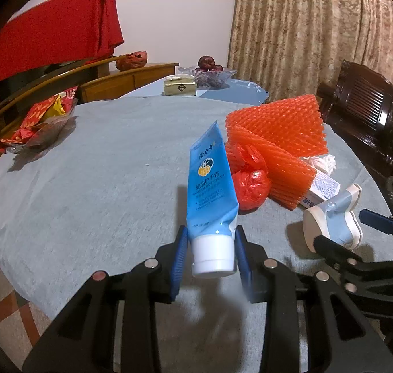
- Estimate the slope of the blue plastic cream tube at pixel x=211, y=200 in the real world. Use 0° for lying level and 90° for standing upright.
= 9 degrees.
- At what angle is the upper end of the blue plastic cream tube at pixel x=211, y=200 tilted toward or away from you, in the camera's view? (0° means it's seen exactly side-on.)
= 41 degrees away from me.
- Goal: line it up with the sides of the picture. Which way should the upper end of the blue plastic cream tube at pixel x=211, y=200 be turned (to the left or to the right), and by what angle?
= Turn it 2 degrees to the right.
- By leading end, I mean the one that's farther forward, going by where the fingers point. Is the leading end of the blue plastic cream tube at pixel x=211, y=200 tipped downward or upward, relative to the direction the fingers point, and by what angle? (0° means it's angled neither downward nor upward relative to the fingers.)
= 38 degrees upward.
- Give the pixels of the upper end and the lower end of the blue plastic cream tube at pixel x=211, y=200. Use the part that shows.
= x=208, y=122 and x=214, y=277
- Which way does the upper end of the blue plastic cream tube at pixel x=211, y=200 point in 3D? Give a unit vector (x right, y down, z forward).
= (0.02, -0.80, 0.60)
